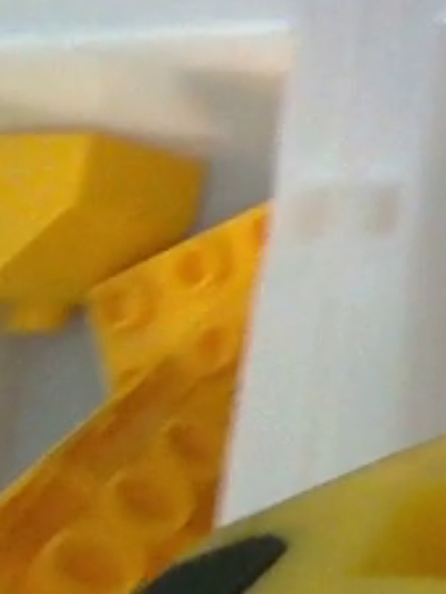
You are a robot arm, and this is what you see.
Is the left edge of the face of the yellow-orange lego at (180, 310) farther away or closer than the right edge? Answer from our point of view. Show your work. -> Normal (right, down, forward): (-0.60, -0.17, -0.78)
Result: farther away
